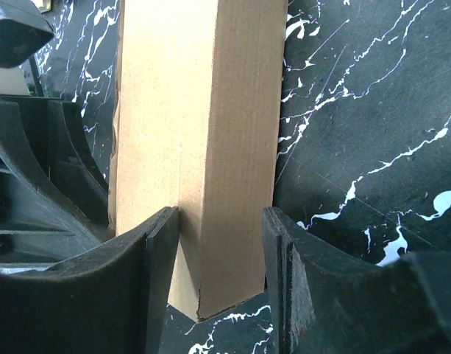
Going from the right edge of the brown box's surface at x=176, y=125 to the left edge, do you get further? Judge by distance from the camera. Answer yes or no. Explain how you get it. Normal (right, down, forward): [-0.70, 0.02, -0.72]
Result: yes
